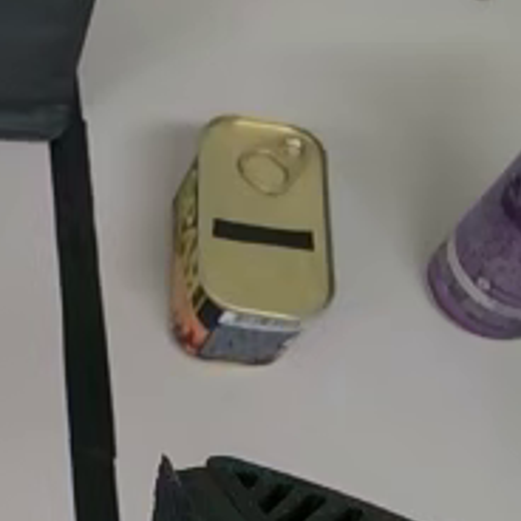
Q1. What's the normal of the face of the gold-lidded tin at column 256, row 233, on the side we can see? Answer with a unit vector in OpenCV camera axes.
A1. x=0.32, y=-0.54, z=-0.77

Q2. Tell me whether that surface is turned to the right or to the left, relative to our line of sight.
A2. right

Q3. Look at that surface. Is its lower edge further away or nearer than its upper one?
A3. nearer

